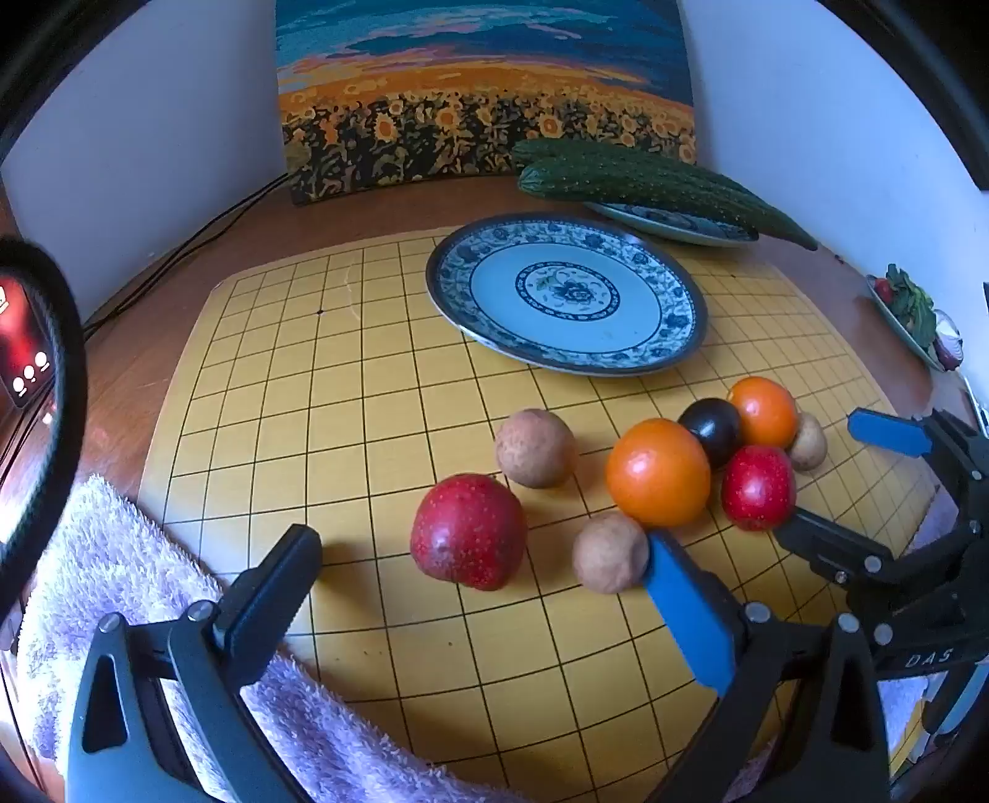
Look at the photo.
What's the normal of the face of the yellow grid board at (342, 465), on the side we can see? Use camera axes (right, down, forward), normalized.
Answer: [0.03, -0.63, -0.77]
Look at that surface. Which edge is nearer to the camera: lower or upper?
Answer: the lower edge
